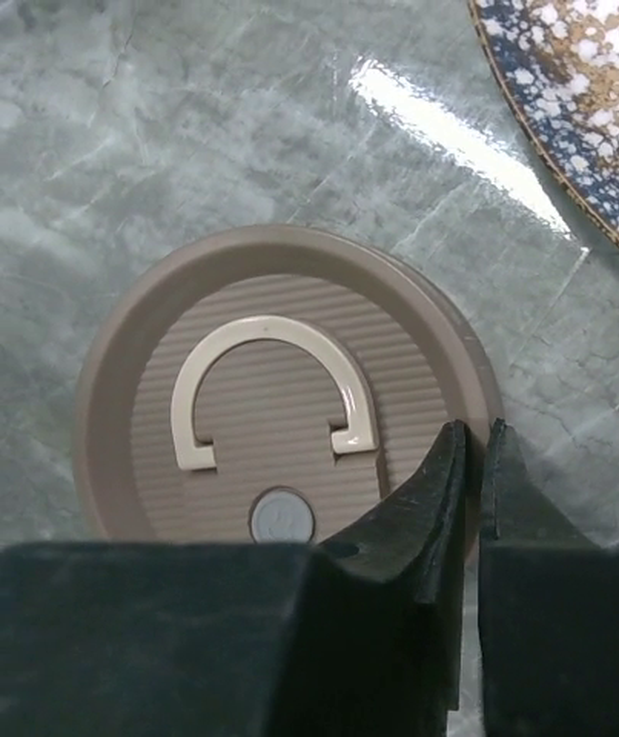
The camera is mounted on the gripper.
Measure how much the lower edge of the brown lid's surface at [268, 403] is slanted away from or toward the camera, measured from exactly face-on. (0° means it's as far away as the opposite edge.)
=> Away by 3°.
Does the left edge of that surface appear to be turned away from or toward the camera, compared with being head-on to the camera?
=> Away.
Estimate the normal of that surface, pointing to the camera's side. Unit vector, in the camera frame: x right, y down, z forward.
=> x=-0.42, y=0.00, z=-0.91
